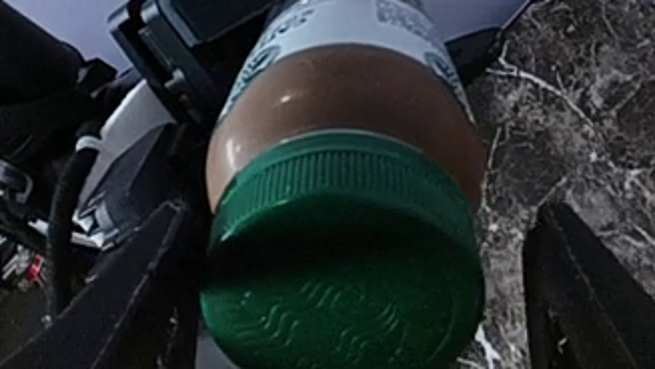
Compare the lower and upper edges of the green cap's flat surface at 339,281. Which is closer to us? Upper.
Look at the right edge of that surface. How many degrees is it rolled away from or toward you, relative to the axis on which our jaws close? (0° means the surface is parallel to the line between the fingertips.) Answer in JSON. {"direction": "toward", "degrees": 2}
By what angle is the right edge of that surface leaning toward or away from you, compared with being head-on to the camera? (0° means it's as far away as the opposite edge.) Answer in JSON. {"direction": "toward", "degrees": 5}
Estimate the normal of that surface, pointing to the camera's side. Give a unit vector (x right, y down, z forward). x=-0.09, y=0.39, z=-0.92
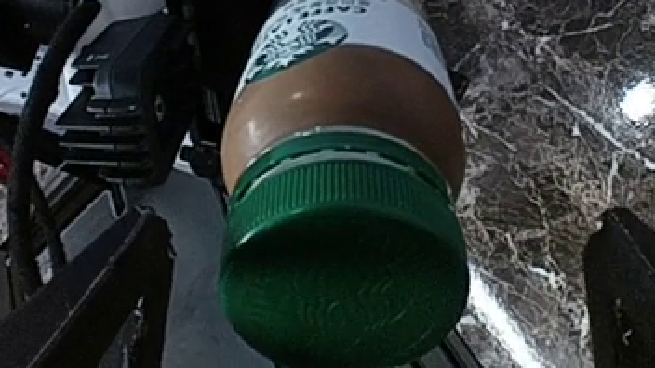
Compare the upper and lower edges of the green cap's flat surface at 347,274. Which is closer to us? Upper.
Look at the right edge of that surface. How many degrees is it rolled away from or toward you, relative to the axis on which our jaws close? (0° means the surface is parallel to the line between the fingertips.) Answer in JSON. {"direction": "away", "degrees": 2}
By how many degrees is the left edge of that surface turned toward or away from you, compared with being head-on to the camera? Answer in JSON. {"direction": "away", "degrees": 2}
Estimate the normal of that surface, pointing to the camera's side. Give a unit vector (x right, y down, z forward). x=-0.06, y=0.47, z=-0.88
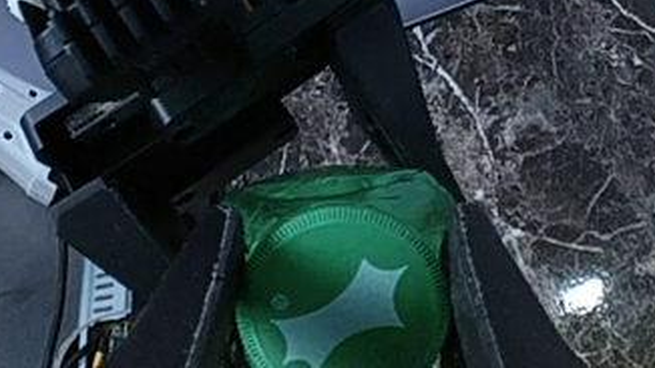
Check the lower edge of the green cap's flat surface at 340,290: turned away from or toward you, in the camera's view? Away.
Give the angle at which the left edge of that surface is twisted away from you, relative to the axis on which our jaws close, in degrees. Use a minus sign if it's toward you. -1
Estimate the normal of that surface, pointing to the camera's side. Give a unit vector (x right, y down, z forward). x=-0.01, y=0.08, z=-1.00
